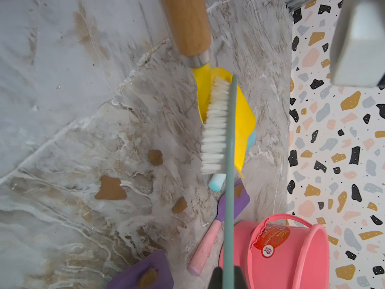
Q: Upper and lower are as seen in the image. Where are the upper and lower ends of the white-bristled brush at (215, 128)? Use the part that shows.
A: (222, 77) and (210, 174)
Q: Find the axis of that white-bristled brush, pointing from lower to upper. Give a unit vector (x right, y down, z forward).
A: [0.17, -0.83, 0.52]
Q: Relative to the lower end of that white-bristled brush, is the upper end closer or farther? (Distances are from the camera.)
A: Farther
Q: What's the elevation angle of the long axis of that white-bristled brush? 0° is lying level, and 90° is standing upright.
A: 15°
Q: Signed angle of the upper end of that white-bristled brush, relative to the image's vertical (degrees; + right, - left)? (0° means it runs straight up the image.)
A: 7
